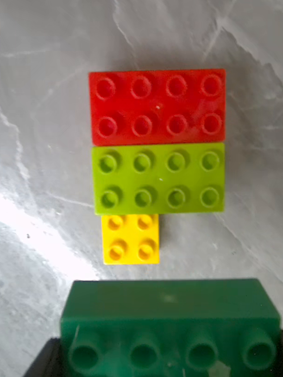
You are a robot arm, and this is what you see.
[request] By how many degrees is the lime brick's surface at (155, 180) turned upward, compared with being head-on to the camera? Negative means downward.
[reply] -9
